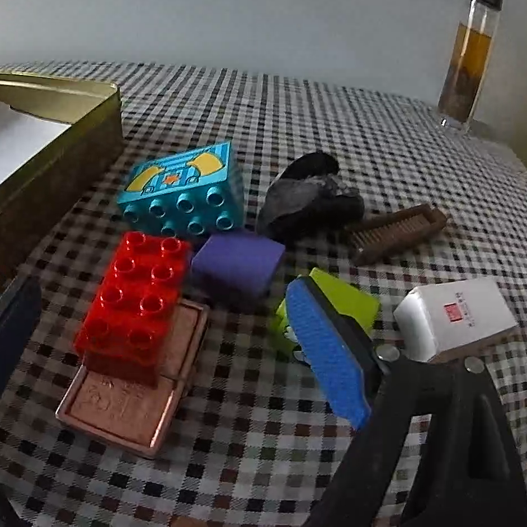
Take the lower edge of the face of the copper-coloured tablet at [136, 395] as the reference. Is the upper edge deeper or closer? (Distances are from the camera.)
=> deeper
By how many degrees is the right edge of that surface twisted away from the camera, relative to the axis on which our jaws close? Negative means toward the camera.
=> 1
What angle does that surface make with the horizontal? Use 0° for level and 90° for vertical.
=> 3°
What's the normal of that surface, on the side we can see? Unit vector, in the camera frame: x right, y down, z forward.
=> x=0.23, y=-0.59, z=-0.77
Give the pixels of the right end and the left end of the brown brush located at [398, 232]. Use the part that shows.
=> [448, 213] and [347, 250]
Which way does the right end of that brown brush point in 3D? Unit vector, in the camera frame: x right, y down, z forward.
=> x=0.90, y=-0.21, z=0.38
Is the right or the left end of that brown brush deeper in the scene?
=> right
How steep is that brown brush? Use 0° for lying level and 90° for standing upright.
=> 1°
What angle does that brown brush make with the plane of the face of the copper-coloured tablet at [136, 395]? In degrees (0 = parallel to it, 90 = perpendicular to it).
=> 2°
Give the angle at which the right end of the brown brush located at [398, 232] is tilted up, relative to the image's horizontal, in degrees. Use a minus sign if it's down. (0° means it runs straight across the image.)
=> 20
